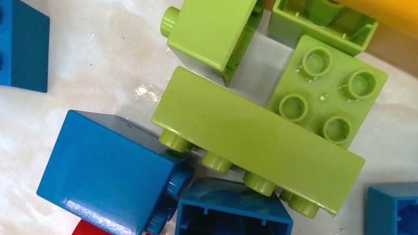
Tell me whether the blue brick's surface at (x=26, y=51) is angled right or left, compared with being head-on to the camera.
right
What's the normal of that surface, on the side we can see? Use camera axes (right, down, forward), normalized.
x=0.98, y=0.12, z=-0.15
